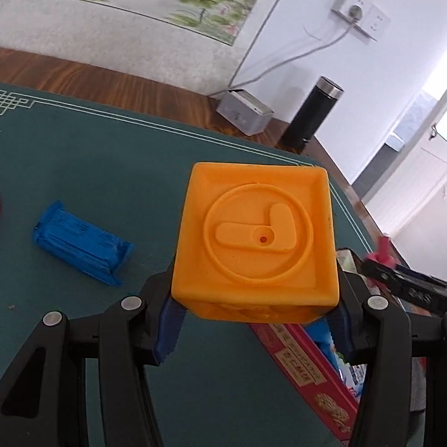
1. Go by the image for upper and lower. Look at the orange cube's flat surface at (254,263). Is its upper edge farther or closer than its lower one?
Farther.
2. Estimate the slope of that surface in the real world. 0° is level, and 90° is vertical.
34°.
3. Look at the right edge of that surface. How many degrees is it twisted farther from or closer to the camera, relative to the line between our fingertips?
1° farther.
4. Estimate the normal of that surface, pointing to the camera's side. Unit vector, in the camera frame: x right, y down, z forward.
x=-0.07, y=-0.38, z=-0.92
